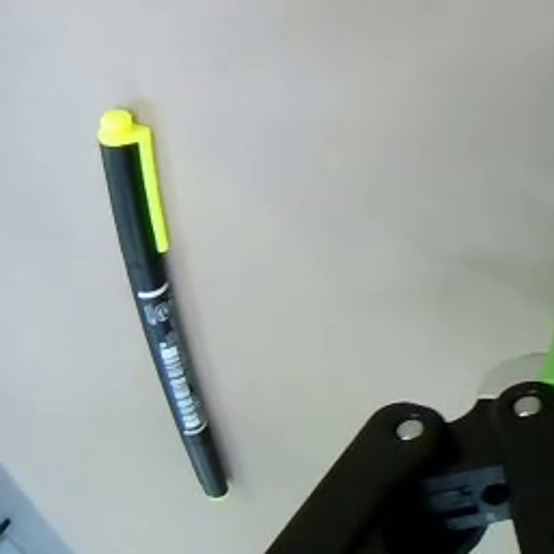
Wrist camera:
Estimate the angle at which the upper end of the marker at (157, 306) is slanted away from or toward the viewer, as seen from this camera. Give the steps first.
Ends: upper (120, 109); lower (216, 498)
Axis, lower to upper (right, down, forward): (-0.10, -0.82, -0.56)
Result: toward the viewer by 37 degrees
